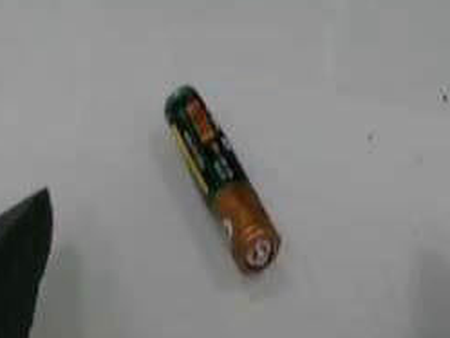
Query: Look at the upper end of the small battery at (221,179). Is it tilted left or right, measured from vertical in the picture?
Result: left
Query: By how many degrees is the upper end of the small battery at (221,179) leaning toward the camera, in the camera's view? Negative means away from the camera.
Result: -34
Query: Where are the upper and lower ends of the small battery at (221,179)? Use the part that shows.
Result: (173,92) and (268,266)
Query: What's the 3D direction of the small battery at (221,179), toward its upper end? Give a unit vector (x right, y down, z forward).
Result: (-0.49, -0.67, 0.56)
